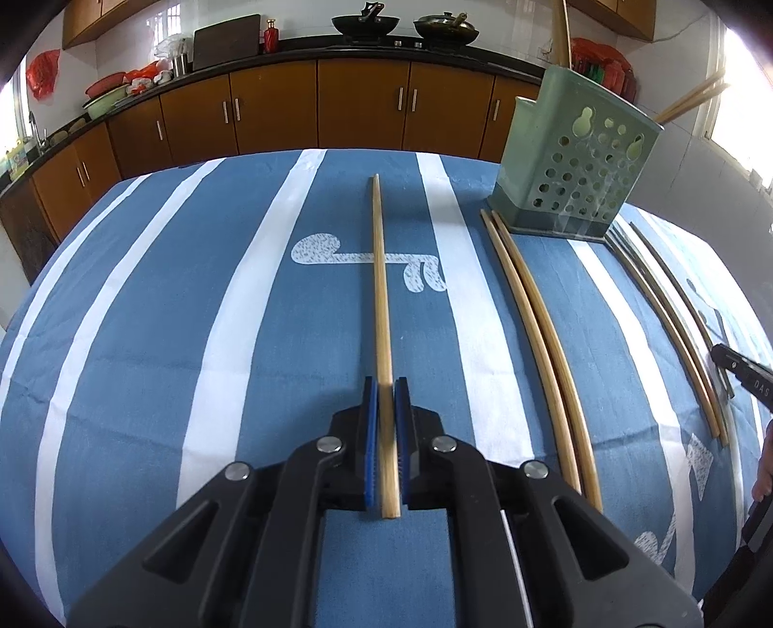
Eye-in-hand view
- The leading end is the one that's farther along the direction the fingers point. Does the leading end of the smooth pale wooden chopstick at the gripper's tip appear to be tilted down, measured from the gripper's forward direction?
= No.
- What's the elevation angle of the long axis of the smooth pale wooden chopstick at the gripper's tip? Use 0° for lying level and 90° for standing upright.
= 0 deg.
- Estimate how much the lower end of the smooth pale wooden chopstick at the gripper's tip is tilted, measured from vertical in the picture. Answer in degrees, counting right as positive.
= 3
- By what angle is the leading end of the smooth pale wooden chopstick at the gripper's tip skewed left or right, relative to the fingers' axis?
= 3 deg left.
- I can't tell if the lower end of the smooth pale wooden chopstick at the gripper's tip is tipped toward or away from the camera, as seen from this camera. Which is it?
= Toward the camera.
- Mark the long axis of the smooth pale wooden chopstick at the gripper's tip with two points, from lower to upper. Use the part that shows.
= 391,518 and 375,174
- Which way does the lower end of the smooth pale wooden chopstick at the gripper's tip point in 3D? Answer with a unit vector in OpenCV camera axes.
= [0.04, 0.78, -0.62]
